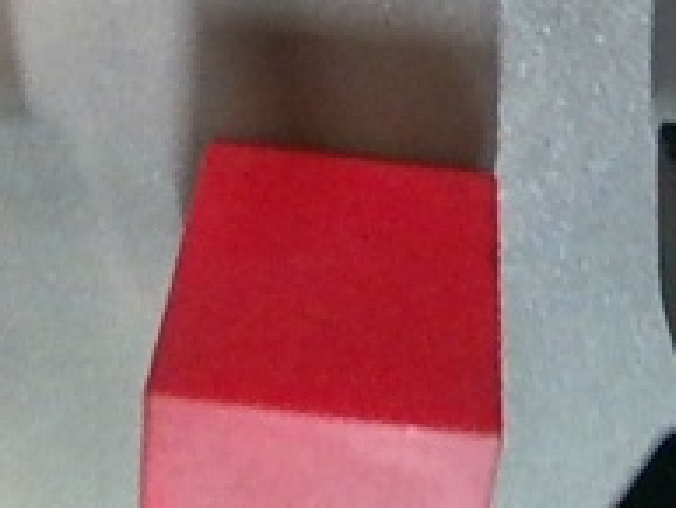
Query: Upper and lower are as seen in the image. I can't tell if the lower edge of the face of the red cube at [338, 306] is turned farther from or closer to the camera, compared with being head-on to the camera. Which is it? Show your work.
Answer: Normal (right, down, forward): [0.06, -0.66, -0.75]
Result: Closer.
